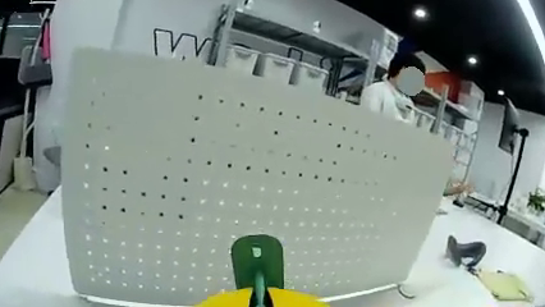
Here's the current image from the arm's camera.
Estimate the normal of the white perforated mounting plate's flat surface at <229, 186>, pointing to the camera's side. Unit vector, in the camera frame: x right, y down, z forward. (0.35, 0.26, -0.90)
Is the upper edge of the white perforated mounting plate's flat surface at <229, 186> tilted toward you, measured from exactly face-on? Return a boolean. True
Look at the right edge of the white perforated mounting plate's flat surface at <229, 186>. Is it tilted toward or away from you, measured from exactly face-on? Away.
